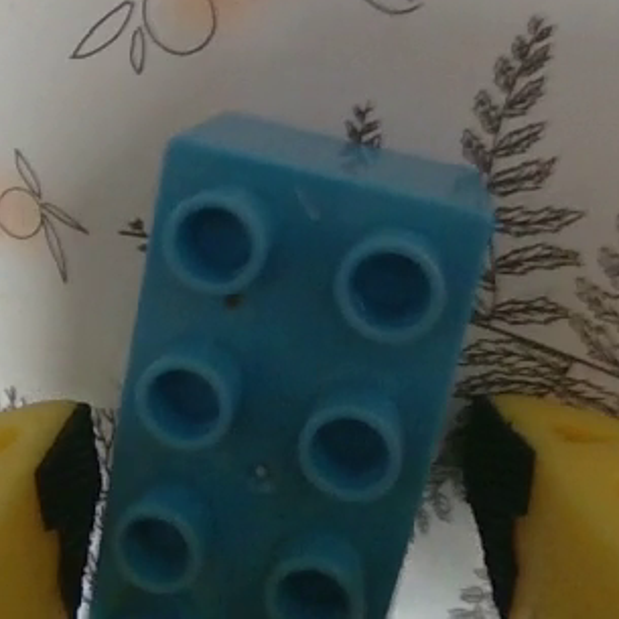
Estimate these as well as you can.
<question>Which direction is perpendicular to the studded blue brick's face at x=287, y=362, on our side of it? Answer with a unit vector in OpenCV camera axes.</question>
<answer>x=-0.11, y=0.35, z=-0.93</answer>
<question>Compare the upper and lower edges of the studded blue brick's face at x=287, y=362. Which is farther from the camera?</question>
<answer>lower</answer>
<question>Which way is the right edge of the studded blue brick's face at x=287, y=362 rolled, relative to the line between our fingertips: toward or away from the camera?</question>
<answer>toward</answer>
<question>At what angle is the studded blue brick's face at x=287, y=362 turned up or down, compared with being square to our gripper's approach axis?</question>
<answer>17° up</answer>
